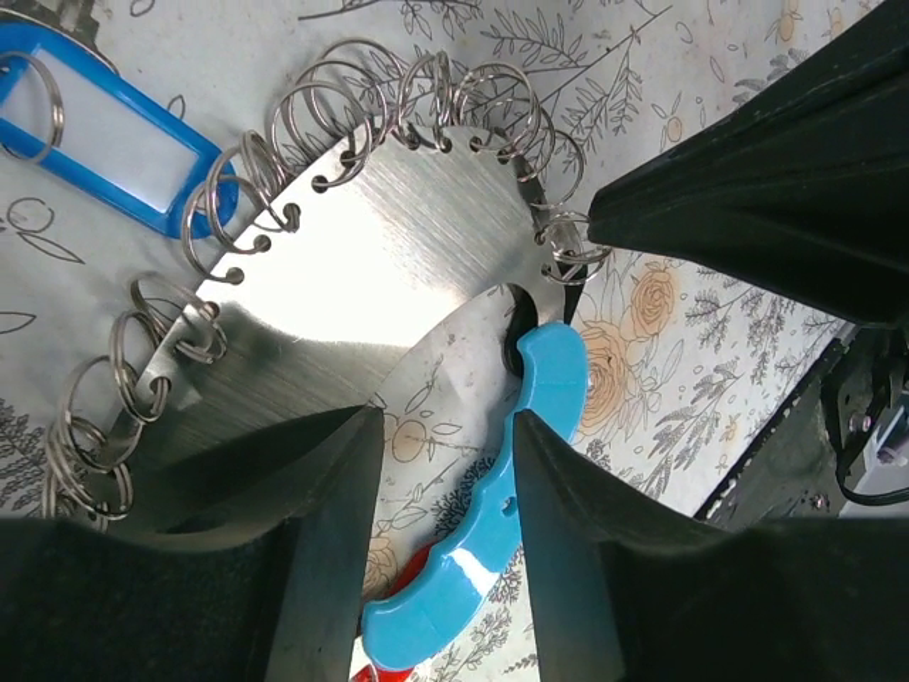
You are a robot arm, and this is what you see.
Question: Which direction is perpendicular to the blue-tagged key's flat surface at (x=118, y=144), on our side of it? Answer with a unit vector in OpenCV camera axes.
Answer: x=0.54, y=0.14, z=-0.83

